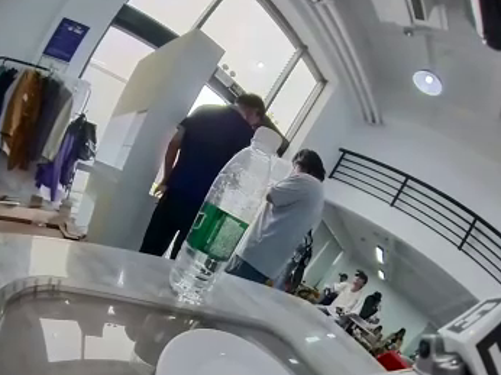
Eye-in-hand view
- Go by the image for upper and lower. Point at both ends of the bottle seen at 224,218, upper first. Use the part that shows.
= 274,132 and 180,297
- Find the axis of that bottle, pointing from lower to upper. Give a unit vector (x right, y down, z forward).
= x=0.49, y=-0.84, z=0.24
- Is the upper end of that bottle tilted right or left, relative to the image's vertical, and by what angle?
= 30° right
